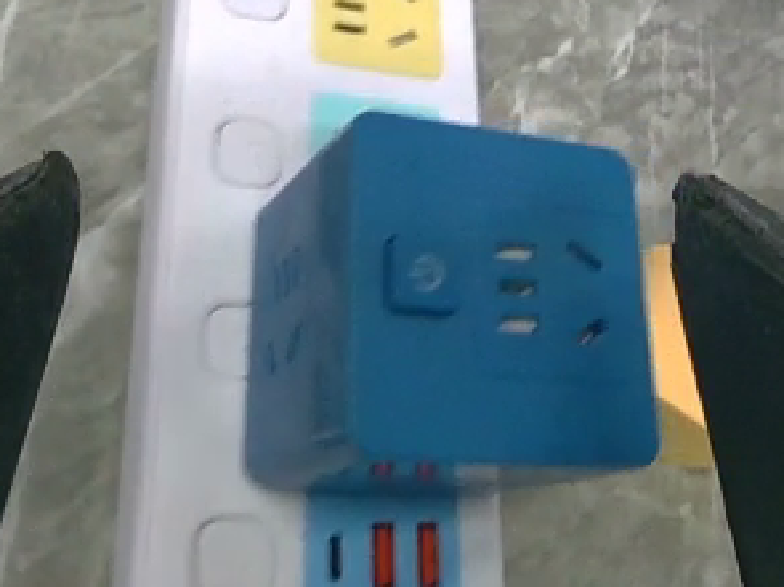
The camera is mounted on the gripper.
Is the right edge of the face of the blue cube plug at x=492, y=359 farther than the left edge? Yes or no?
Yes
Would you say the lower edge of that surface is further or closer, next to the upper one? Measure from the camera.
Closer
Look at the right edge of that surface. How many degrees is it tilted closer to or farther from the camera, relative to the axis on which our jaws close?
24° farther from the camera
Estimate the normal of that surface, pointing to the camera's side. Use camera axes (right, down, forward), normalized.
(0.38, -0.23, -0.90)
